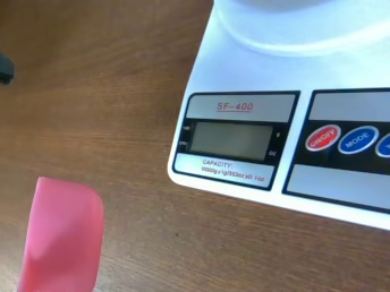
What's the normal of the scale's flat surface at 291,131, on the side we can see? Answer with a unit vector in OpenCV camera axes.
x=-0.55, y=-0.18, z=-0.82
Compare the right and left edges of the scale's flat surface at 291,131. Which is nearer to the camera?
right
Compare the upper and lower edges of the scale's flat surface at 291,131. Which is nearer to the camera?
lower
